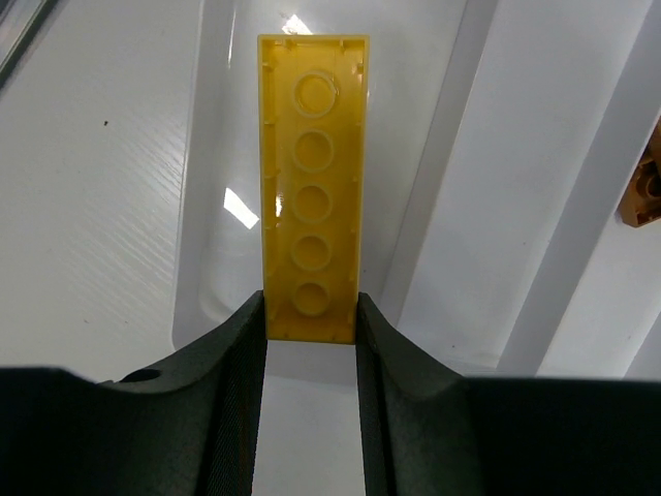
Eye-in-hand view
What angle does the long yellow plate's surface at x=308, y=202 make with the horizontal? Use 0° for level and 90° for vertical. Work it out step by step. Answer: Normal (right, down, forward): [-0.06, 0.31, -0.95]
Up: [0.01, 0.35, -0.94]
Result: 4 deg.
